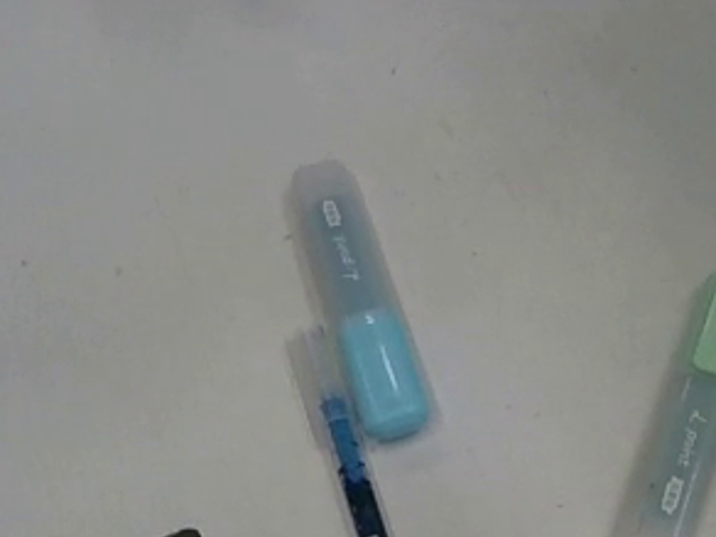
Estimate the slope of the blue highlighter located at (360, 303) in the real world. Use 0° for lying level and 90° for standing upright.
4°
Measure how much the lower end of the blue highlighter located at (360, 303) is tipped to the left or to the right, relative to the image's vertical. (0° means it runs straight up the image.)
To the right by 18°
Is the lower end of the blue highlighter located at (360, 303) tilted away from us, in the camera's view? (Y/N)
N
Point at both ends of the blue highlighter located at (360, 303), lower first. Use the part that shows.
(403, 436) and (314, 163)
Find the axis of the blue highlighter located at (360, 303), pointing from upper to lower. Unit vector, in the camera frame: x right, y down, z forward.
[0.24, 0.75, -0.62]
